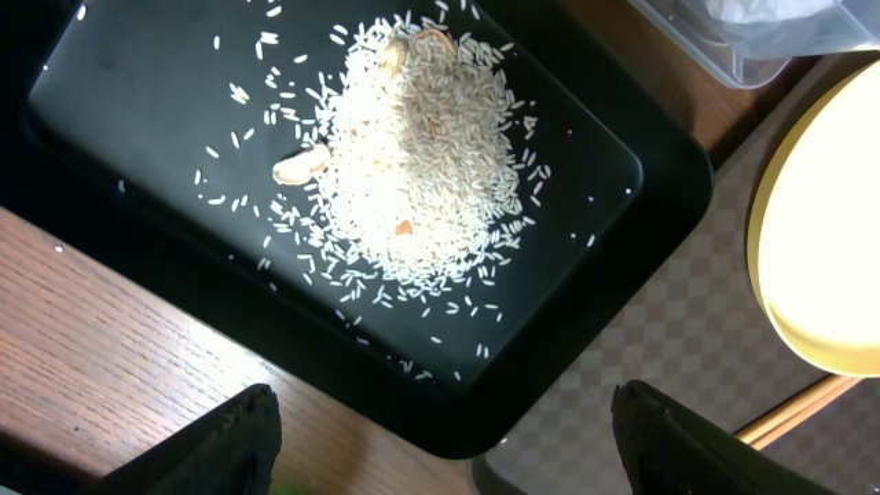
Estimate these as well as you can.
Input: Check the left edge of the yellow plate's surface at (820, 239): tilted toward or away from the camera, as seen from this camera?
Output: Toward the camera.
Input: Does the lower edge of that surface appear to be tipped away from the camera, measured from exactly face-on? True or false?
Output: True.
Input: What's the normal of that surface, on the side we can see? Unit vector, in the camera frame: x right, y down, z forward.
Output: x=0.12, y=0.28, z=-0.95
